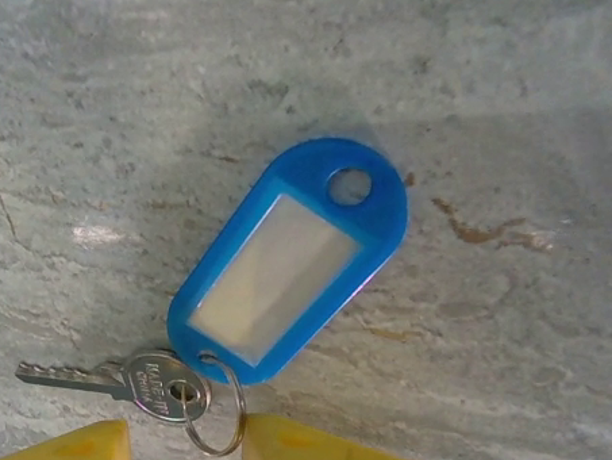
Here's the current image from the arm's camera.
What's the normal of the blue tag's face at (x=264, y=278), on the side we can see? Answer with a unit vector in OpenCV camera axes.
x=-0.15, y=0.40, z=-0.91
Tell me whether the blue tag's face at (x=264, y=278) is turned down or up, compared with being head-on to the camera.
down
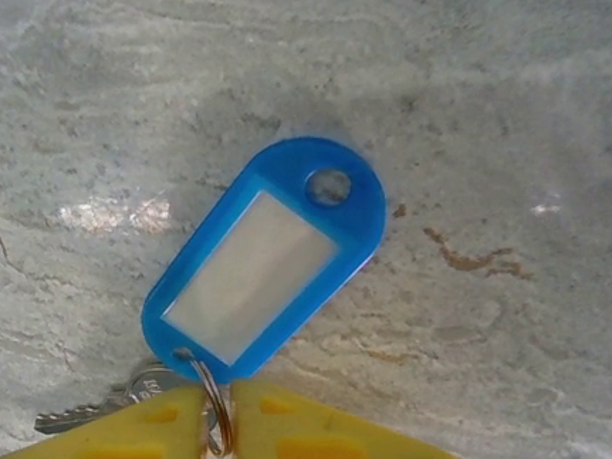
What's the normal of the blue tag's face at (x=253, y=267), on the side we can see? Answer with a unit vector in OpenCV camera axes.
x=-0.10, y=0.44, z=-0.89
